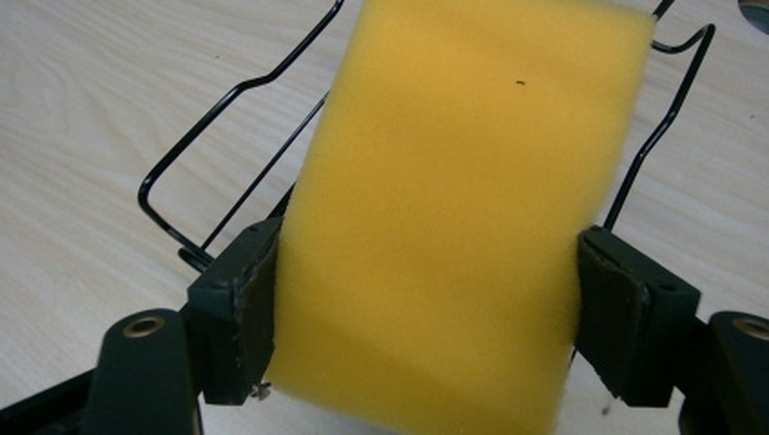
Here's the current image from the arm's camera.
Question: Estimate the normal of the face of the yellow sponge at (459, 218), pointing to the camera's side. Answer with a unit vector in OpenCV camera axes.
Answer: [-0.01, -0.06, -1.00]

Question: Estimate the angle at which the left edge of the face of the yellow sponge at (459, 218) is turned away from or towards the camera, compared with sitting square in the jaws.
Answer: away by 1°

